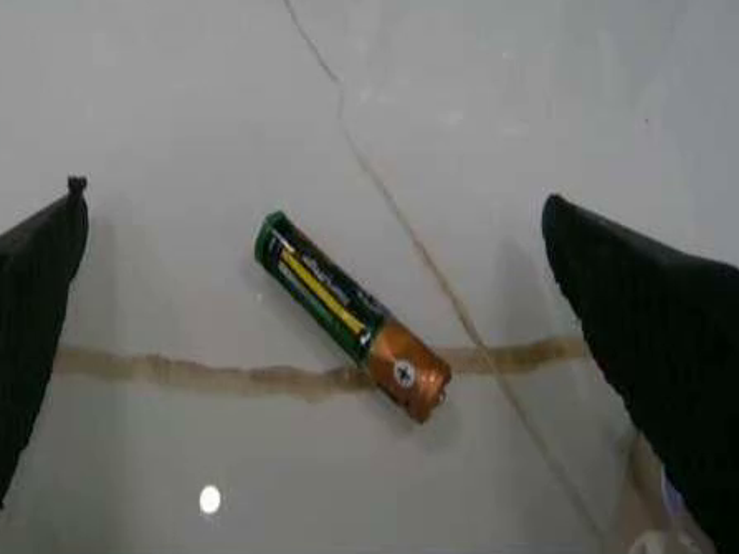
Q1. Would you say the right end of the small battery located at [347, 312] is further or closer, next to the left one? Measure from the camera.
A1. Closer.

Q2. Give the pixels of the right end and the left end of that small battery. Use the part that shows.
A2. [440, 403] and [260, 228]

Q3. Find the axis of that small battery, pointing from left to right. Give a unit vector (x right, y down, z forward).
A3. x=0.81, y=0.56, z=-0.17

